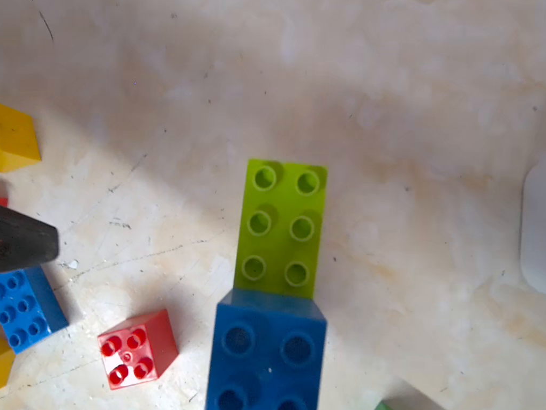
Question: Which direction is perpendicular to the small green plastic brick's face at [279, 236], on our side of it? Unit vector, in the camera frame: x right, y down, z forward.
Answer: [-0.01, -0.13, -0.99]

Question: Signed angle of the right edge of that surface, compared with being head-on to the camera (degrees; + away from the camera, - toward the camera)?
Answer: 0

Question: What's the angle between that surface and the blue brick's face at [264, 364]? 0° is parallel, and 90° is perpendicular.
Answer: 1°

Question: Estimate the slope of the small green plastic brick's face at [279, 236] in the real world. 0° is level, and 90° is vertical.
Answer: 4°

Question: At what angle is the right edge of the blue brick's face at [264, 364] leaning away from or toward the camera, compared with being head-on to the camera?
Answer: 2° toward

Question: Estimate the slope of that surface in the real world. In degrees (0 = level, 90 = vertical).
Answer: 5°

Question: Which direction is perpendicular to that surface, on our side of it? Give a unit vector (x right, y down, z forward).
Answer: [-0.01, -0.15, -0.99]

